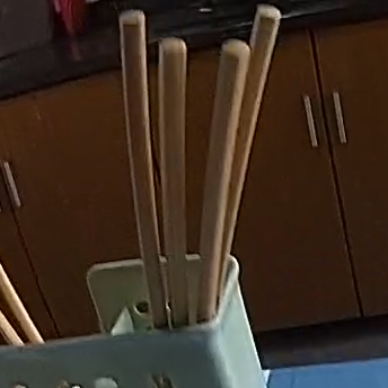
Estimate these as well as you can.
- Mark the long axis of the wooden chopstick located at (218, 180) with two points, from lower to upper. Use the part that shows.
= (206, 322) and (237, 39)
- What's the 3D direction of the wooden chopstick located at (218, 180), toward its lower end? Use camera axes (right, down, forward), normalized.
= [-0.05, 0.76, 0.65]
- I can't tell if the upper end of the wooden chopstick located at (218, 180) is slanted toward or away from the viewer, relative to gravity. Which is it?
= Toward.
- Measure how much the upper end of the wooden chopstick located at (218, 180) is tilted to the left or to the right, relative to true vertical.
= Right by 16°.
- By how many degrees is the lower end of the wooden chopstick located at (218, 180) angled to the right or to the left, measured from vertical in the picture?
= Left by 6°.
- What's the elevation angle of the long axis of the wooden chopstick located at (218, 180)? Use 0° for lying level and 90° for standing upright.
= 62°.
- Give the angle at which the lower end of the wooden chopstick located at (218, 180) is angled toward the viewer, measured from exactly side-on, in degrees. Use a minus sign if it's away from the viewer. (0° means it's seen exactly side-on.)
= -41
